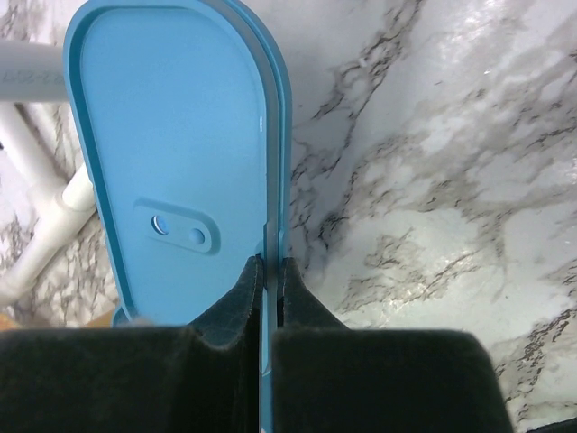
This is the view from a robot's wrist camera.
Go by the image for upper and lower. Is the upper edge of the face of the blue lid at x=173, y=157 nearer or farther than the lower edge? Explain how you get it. Normal (right, down, forward): [-0.41, 0.40, -0.82]
Result: nearer
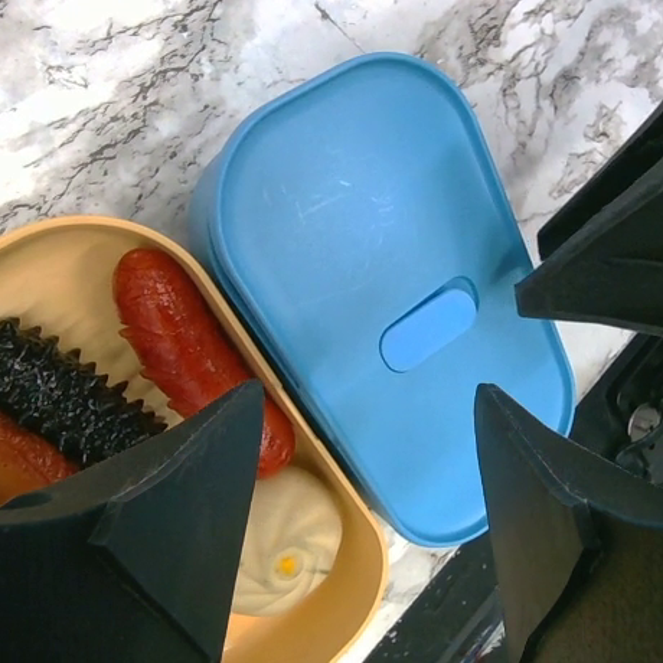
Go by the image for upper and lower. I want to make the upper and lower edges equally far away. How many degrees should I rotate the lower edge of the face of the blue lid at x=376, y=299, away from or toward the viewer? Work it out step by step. Normal (right, down, forward): [0.43, 0.16, -0.89]
Result: turn it 7° toward the viewer
